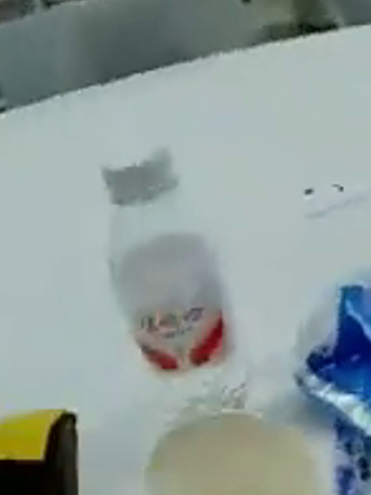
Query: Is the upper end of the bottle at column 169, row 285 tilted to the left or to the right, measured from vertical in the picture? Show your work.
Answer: Ends: upper column 132, row 157; lower column 213, row 411
Result: left
